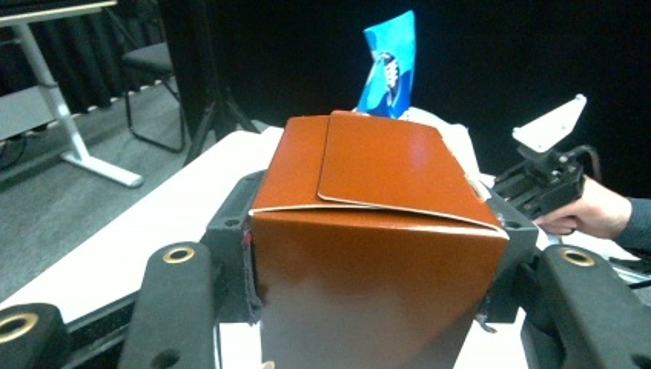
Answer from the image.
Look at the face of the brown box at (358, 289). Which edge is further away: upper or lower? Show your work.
Normal (right, down, forward): [-0.04, 0.46, -0.89]
Result: Lower.
